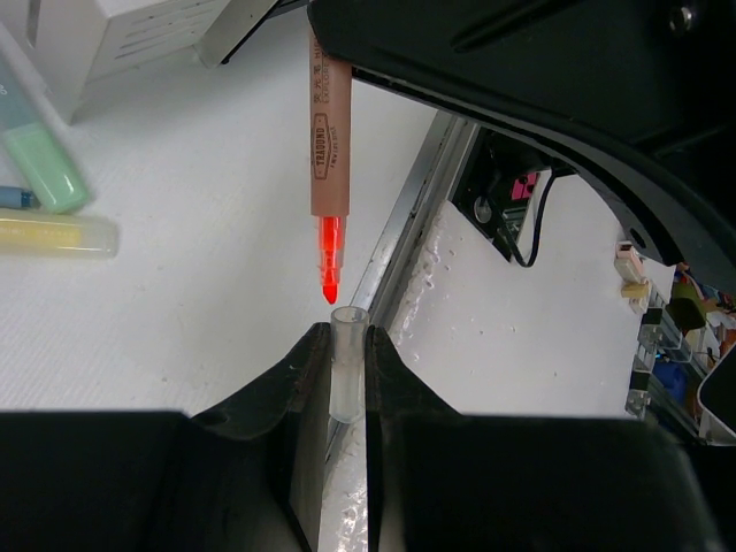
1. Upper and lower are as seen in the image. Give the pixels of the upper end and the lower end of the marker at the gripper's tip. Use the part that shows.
(331, 33) and (330, 304)
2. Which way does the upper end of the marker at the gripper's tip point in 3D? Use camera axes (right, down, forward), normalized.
x=0.03, y=-0.96, z=-0.28
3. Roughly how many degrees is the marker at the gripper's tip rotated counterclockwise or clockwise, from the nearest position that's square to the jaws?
1 degree CW
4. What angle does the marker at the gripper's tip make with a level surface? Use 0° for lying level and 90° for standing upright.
15 degrees
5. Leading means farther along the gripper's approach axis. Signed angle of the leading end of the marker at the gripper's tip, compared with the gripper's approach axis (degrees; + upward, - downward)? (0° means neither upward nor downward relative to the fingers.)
57
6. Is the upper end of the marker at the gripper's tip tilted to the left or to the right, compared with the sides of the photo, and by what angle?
0 degrees
